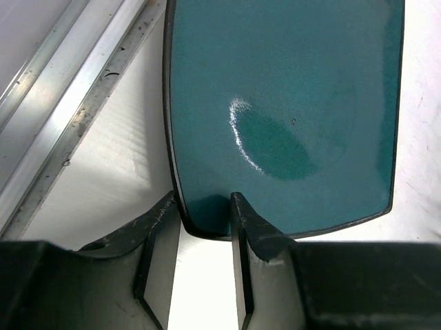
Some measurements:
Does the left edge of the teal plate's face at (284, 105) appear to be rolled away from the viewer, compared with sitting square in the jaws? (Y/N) N
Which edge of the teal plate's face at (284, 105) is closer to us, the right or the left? left
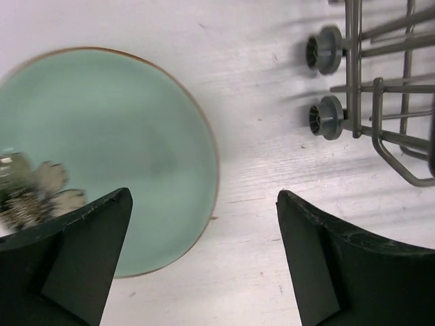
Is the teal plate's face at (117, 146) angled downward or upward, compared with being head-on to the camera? down
